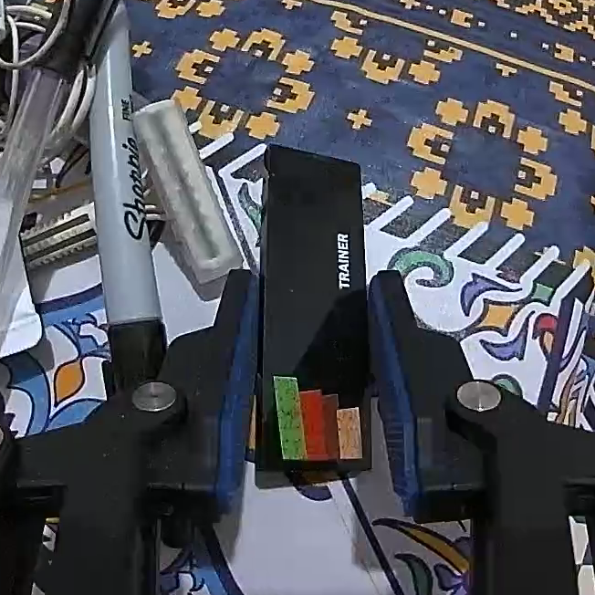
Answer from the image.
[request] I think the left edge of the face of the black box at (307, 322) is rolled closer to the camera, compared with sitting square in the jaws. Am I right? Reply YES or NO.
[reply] YES
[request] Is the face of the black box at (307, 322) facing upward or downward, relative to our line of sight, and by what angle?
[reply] 13° upward
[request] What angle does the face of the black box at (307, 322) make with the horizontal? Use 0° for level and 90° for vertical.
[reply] 15°
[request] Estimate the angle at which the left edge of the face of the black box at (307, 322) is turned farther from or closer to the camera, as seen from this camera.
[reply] 15° closer to the camera
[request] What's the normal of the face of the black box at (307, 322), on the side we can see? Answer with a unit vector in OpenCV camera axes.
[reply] [0.23, -0.25, -0.94]
